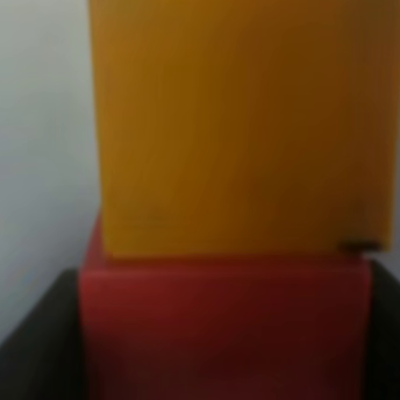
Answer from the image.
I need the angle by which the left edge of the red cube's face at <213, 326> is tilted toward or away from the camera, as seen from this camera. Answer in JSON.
{"direction": "toward", "degrees": 3}

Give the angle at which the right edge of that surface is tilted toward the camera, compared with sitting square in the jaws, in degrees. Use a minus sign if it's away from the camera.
1

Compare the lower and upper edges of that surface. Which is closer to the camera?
Upper.

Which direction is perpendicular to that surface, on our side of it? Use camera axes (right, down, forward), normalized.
x=0.02, y=0.44, z=-0.90

